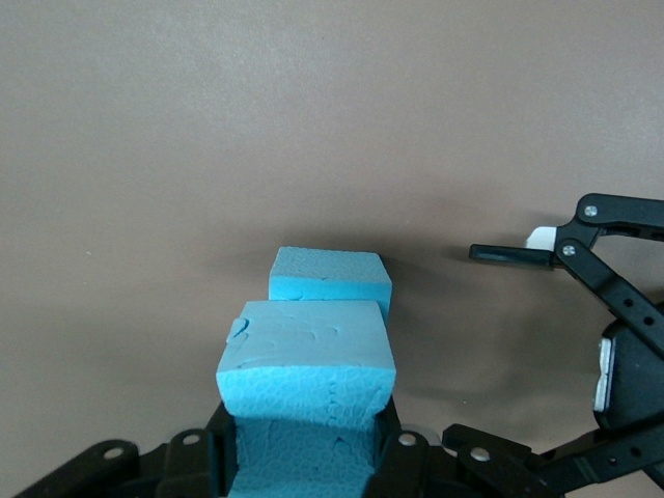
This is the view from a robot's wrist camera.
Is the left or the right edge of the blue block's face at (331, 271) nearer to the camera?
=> left
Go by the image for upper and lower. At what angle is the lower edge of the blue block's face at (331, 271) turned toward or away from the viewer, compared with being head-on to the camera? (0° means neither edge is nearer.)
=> 73 degrees toward
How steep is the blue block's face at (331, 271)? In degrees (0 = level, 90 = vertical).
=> 90 degrees
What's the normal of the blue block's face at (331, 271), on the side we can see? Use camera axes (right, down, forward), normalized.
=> x=0.08, y=-0.97, z=-0.24
